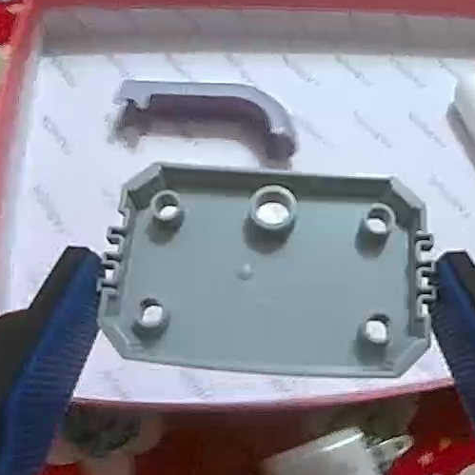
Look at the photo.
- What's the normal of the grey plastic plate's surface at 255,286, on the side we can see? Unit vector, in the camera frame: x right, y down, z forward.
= [-0.07, -0.33, -0.94]
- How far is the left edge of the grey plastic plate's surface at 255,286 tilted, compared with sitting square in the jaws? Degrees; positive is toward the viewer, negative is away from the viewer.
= -3
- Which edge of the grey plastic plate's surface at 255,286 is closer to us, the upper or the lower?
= lower
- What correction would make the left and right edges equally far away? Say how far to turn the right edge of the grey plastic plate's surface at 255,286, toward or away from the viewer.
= turn it 2° away from the viewer
